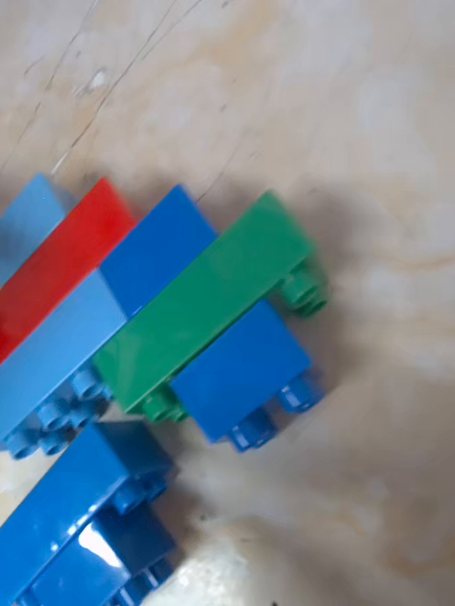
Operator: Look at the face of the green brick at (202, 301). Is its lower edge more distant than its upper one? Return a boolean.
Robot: False
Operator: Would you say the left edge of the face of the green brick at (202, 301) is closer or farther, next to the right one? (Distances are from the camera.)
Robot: Farther.
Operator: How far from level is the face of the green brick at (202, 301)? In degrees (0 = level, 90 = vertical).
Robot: 1°.
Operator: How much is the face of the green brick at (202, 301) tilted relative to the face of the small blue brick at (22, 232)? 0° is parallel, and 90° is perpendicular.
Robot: 2°.
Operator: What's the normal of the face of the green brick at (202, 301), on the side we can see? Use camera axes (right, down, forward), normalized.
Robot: (-0.27, -0.25, -0.93)
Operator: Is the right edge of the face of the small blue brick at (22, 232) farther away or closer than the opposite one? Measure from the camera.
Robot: Closer.
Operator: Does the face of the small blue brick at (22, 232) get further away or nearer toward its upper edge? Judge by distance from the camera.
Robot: Further away.
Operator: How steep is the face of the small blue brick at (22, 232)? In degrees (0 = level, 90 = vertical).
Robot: 1°.
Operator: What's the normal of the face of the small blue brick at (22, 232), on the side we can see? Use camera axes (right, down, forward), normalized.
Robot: (-0.29, -0.24, -0.93)
